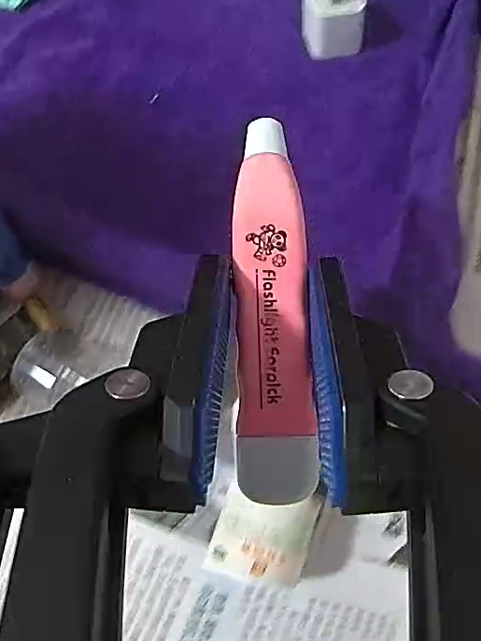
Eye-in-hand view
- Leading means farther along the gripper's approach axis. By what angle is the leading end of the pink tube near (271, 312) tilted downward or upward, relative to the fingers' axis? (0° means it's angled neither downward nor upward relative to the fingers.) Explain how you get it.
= Ends: upper (264, 119); lower (278, 503)
Axis, lower to upper (right, down, forward): x=-0.01, y=-0.97, z=0.23
Fingers: x=0.04, y=-0.56, z=0.83
Result: 43° upward
